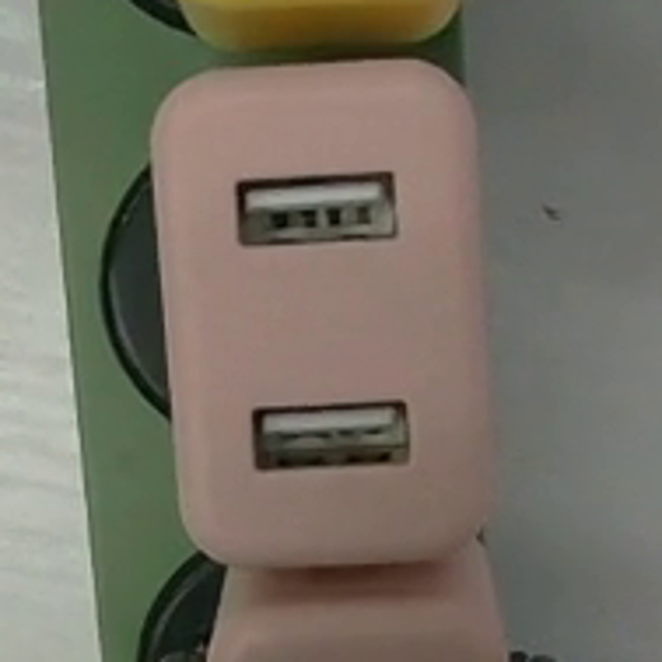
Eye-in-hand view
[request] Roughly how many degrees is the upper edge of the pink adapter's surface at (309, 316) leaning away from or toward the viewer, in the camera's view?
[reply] 4 degrees toward.
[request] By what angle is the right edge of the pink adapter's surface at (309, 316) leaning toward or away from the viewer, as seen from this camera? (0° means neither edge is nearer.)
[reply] 2 degrees toward.
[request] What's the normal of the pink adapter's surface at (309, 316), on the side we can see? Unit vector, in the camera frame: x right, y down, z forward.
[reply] [-0.03, 0.08, -1.00]
